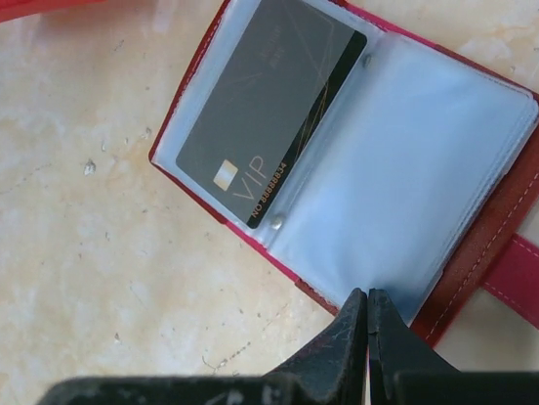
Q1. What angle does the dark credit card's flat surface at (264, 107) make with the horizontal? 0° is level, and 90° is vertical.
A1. 1°

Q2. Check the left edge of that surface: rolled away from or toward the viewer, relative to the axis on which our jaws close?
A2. away from the viewer

